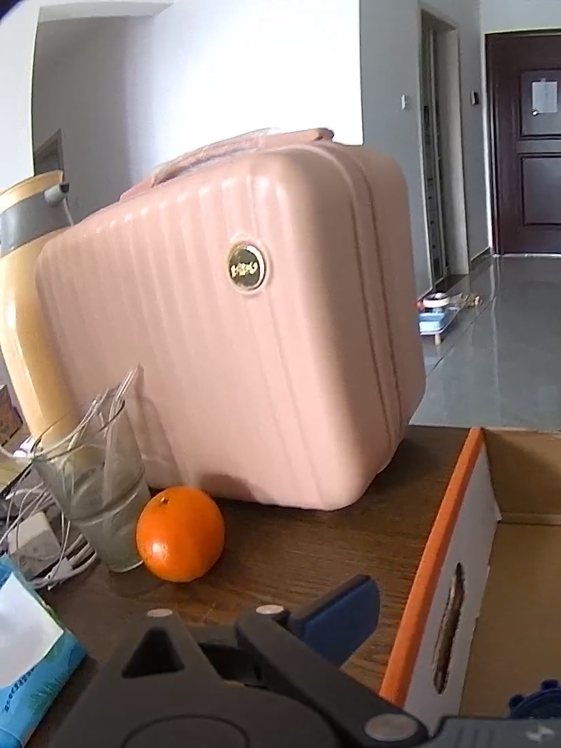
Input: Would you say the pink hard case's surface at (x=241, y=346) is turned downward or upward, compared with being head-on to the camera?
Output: Down
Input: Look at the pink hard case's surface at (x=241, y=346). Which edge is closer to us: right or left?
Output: Right
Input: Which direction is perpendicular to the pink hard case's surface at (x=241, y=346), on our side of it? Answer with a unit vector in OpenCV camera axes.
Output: [-0.49, 0.45, -0.75]
